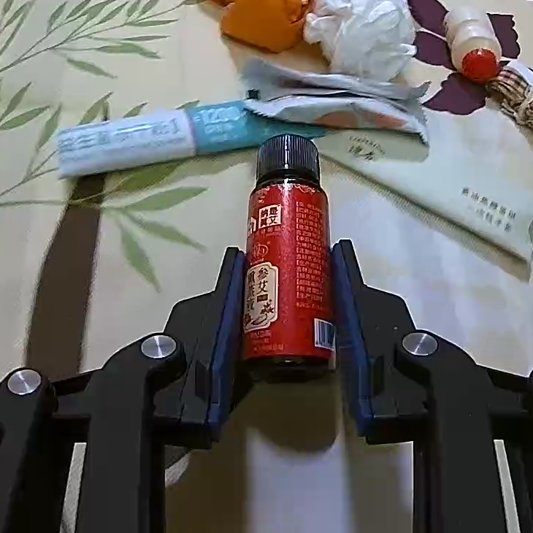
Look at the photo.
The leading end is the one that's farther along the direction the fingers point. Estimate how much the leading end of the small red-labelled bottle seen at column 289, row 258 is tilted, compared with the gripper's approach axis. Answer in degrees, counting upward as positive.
36
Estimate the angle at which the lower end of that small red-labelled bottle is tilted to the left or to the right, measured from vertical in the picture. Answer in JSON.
{"direction": "right", "degrees": 1}
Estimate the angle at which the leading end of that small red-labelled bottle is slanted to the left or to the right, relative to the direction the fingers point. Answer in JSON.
{"direction": "left", "degrees": 1}
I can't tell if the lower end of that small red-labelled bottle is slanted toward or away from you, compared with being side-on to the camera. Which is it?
toward
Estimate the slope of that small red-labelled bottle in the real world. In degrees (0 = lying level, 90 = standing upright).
1 degree
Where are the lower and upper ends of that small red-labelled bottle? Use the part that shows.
column 291, row 380 and column 287, row 134
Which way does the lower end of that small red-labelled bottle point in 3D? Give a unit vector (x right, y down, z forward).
x=-0.01, y=0.91, z=-0.40
